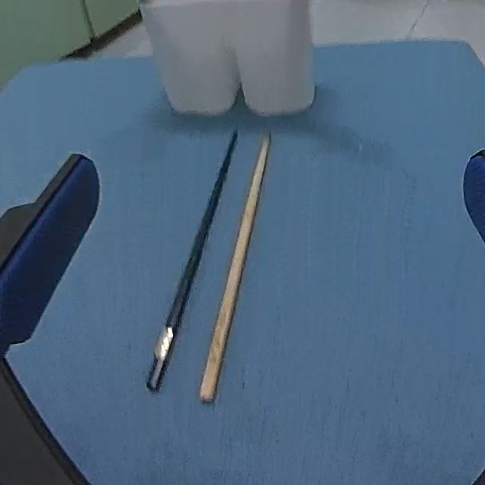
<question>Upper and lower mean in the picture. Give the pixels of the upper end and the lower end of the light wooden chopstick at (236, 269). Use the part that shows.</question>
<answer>(267, 134) and (204, 402)</answer>
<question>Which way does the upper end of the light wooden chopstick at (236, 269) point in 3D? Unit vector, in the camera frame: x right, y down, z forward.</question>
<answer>[0.18, -0.79, 0.59]</answer>
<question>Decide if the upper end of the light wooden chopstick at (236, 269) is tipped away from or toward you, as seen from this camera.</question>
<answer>Away.</answer>
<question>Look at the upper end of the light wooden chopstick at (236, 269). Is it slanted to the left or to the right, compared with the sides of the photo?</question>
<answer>Right.</answer>
